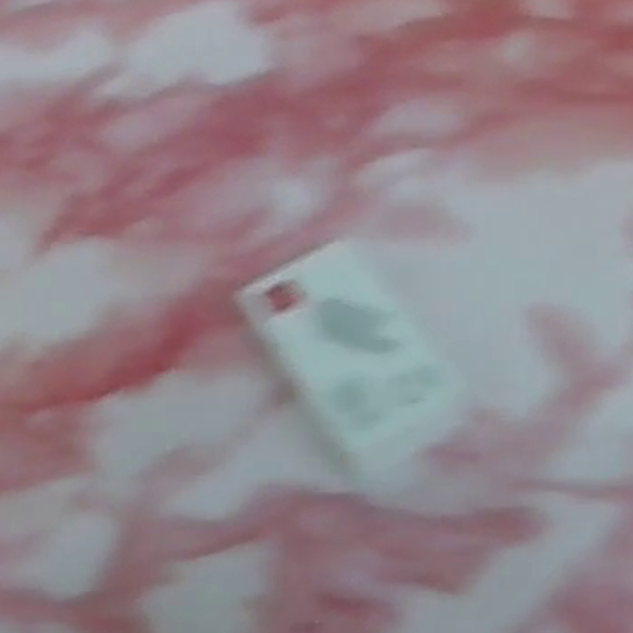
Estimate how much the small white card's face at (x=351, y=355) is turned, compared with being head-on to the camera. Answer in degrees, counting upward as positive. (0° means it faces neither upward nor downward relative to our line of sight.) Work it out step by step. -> Normal (right, down, forward): (-0.18, -0.55, -0.81)
Result: 32
